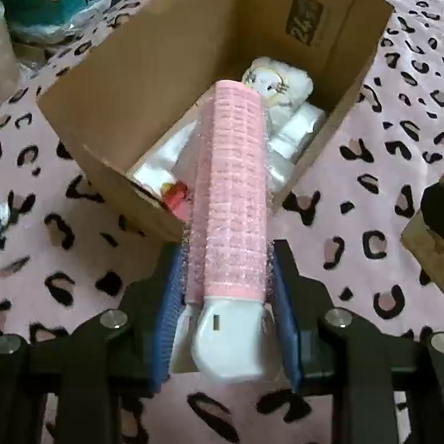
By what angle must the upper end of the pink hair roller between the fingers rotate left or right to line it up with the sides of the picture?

0°

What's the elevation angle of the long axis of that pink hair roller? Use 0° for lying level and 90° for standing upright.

3°

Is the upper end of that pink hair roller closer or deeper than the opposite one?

Deeper

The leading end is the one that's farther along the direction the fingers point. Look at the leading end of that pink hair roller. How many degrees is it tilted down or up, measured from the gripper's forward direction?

43° up

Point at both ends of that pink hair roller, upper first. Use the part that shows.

[230, 80] and [230, 382]

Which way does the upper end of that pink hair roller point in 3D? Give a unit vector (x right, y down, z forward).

[0.01, -0.93, 0.37]

